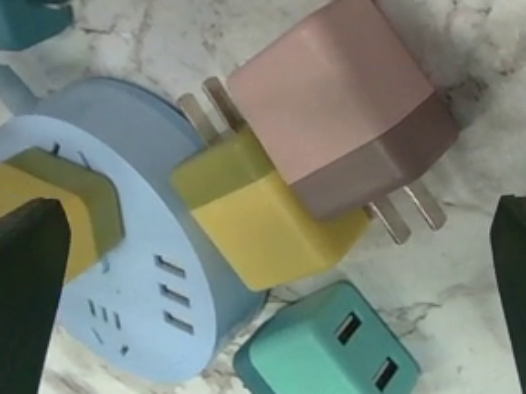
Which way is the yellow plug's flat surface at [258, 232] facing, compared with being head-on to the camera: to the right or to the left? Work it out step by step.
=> Normal (right, down, forward): (-0.52, 0.55, -0.66)
Result: to the left
